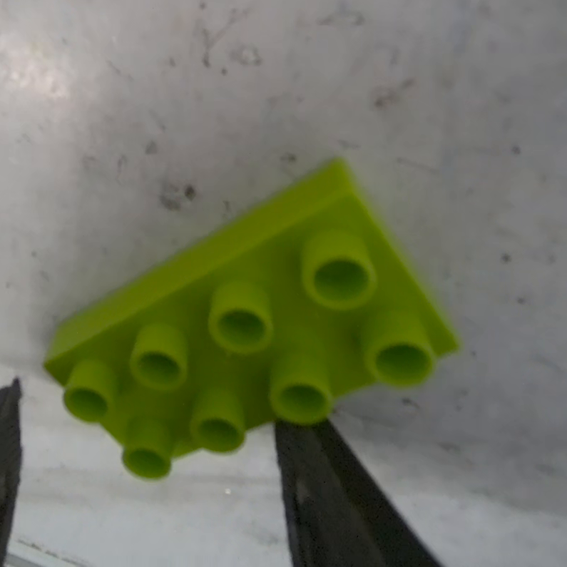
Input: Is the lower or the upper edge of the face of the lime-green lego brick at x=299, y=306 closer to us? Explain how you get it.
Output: Normal (right, down, forward): (0.05, 0.61, -0.79)
Result: The upper edge
